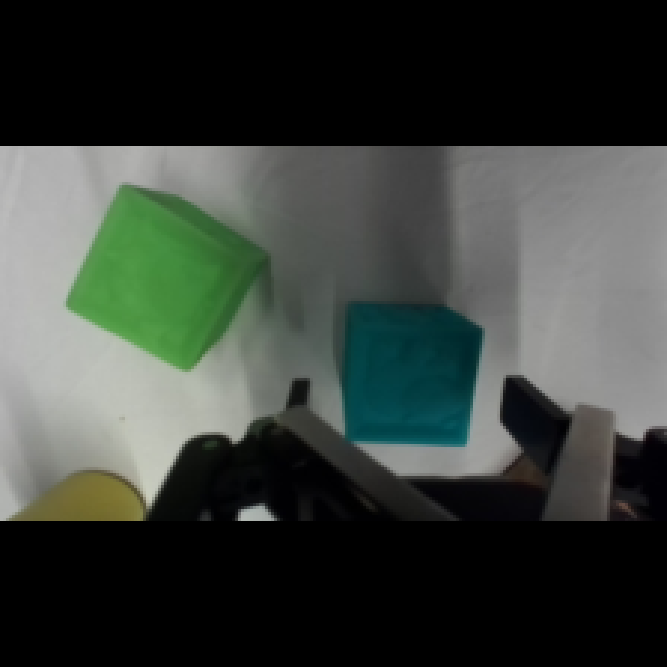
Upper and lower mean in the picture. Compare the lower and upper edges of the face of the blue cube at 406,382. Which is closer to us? Upper.
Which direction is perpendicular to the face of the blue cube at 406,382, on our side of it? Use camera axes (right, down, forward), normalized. [0.00, 0.22, -0.98]
